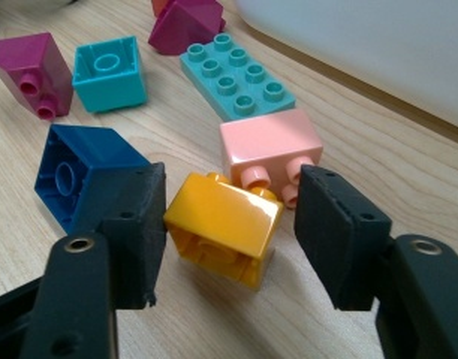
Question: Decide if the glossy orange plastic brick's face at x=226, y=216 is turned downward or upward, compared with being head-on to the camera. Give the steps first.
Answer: Normal (right, down, forward): (-0.08, -0.53, -0.84)
Result: Up.

